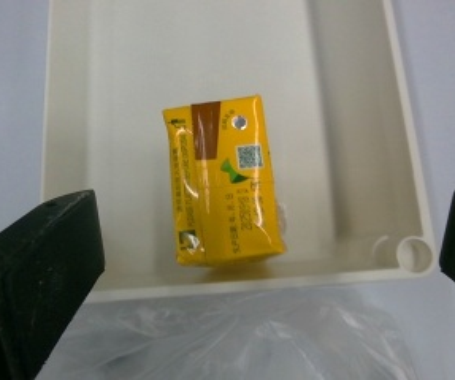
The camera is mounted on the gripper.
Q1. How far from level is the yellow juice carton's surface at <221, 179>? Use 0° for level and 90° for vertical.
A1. 4°.

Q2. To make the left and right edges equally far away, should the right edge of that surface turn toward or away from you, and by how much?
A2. Turn it 7° away from me.

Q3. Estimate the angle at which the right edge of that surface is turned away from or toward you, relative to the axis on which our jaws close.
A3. 3° toward.

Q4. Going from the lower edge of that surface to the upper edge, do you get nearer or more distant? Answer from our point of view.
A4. More distant.

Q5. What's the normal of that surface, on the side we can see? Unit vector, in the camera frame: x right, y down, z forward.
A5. (-0.11, -0.21, -0.97)

